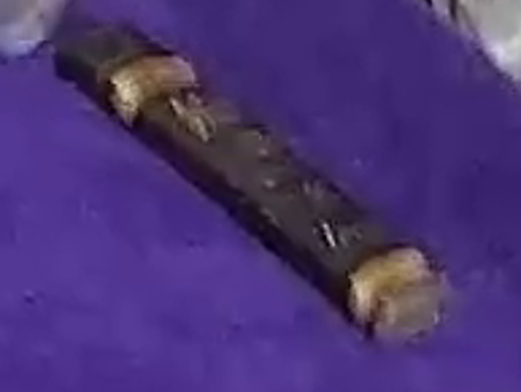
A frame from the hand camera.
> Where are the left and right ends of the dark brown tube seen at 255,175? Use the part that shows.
67,27 and 434,333
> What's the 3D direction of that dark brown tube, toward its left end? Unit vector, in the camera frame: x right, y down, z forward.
[-0.72, -0.59, 0.37]
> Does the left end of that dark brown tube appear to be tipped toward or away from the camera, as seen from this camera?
Away from the camera
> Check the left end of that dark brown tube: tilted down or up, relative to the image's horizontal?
Up
